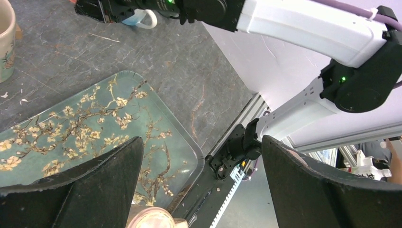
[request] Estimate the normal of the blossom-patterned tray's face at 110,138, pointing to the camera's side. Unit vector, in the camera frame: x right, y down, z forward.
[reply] x=0.60, y=-0.32, z=-0.73
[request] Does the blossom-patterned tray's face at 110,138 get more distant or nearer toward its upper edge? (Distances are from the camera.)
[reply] more distant
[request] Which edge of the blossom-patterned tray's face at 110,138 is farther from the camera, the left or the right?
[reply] the right edge
